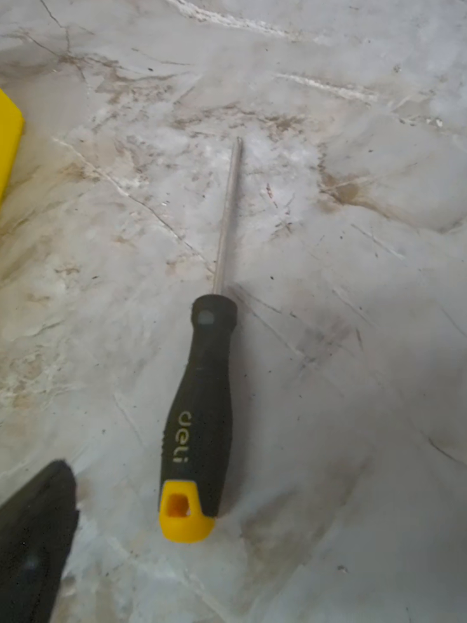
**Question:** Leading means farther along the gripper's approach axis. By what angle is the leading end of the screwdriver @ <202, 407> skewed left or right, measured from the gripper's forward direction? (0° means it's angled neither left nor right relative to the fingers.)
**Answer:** 3° right

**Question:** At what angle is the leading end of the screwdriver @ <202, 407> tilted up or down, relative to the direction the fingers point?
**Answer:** 26° up

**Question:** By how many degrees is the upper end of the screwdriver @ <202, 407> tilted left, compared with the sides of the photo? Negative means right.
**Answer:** -8

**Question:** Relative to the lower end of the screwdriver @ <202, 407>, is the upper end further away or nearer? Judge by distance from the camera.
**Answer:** further away

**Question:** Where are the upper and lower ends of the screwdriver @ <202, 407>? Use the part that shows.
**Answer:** <218, 293> and <181, 543>

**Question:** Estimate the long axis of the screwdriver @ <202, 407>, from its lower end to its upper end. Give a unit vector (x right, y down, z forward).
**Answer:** (0.11, -0.88, 0.47)

